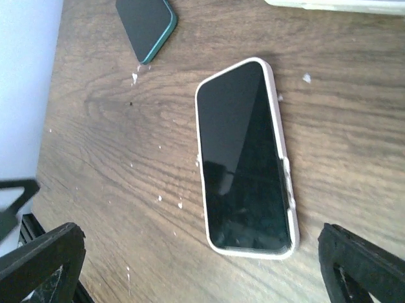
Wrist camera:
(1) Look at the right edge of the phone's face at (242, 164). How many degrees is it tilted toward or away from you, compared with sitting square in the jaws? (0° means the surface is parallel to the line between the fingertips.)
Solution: 41° toward me
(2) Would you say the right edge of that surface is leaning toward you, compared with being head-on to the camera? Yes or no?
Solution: Yes
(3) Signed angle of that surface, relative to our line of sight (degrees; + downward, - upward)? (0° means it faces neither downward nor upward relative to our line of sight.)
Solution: -2
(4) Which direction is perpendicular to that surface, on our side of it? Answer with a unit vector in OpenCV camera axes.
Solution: [-0.65, -0.07, -0.75]
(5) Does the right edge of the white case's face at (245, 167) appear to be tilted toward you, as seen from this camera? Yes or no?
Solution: Yes
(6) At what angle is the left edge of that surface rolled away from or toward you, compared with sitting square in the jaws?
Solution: 41° away from me
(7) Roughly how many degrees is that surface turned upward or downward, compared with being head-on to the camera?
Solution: 1° upward
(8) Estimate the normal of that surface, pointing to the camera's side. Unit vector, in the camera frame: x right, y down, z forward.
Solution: [-0.65, -0.07, -0.76]
